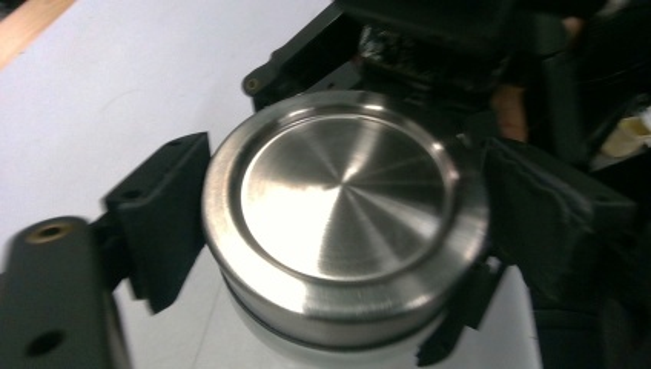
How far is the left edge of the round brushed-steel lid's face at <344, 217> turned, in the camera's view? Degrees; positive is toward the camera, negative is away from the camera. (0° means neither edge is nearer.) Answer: 4
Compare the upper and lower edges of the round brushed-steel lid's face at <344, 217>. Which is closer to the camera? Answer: the lower edge
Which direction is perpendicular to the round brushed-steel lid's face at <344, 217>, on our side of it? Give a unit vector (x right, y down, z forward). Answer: [0.01, -0.55, -0.84]
